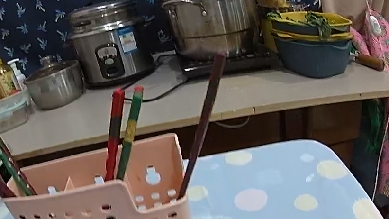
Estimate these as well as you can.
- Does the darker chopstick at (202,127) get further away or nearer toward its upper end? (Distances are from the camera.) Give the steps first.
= Ends: upper (221,53); lower (179,200)
Axis, lower to upper (right, down, forward): x=0.23, y=-0.88, z=-0.42
Result: Nearer
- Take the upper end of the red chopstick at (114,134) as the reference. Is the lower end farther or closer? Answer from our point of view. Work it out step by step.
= Ends: lower (109,181); upper (119,88)
Axis, upper to lower (right, down, forward): x=-0.23, y=0.89, z=0.39
Result: Farther
